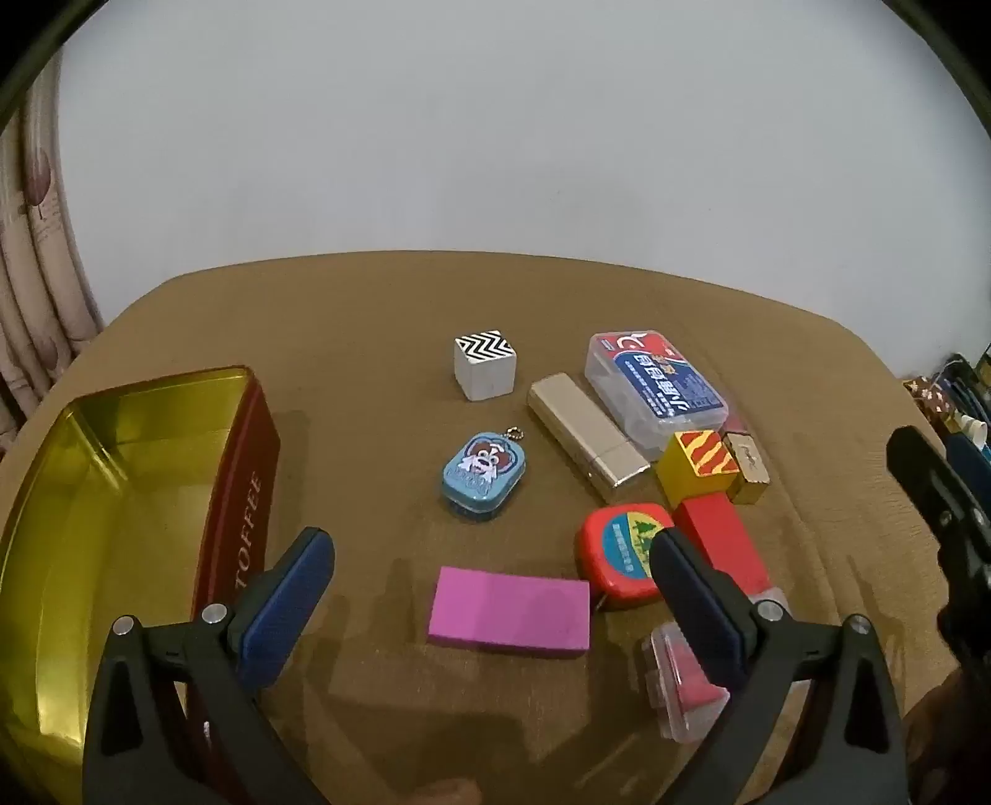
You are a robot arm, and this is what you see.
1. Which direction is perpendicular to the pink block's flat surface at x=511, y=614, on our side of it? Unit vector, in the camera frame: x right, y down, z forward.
(0.03, -0.72, -0.69)
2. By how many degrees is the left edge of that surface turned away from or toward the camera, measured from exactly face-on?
toward by 4 degrees
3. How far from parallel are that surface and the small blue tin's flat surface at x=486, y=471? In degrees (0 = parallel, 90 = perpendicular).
6 degrees
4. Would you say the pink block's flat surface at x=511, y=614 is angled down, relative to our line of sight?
no
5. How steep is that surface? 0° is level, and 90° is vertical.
3 degrees
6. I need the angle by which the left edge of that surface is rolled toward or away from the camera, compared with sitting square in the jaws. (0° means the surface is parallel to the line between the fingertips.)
0 degrees
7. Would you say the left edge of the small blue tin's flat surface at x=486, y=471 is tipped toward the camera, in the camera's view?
yes
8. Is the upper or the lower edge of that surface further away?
upper
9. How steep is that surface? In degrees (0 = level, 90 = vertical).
5 degrees
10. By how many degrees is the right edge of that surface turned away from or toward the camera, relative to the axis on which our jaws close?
away by 7 degrees
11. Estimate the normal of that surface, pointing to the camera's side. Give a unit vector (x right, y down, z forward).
(0.14, -0.72, -0.68)
